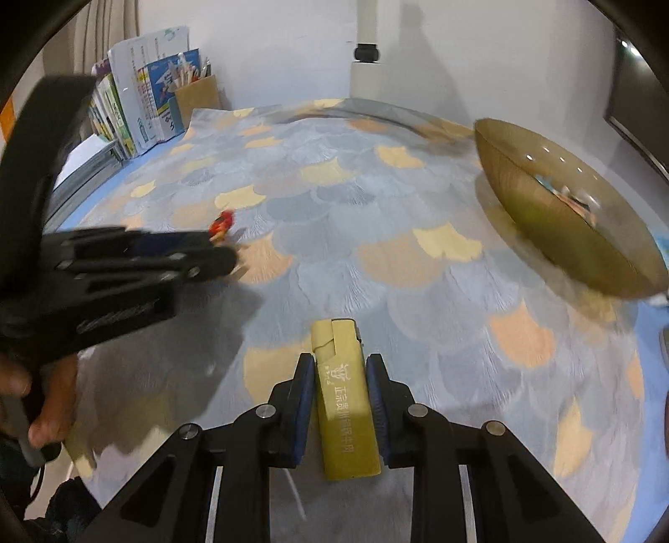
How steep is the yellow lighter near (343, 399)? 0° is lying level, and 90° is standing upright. 3 degrees
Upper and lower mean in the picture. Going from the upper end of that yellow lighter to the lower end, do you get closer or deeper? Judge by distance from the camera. Closer
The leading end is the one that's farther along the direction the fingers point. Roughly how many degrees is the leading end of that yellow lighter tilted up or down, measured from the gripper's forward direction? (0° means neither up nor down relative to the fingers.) 42 degrees up
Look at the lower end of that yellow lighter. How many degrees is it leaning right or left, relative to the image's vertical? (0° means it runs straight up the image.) 7 degrees right
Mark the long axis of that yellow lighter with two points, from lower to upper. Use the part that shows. (353, 479) and (333, 318)
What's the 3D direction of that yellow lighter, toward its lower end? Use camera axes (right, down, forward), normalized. (0.11, 0.78, -0.62)
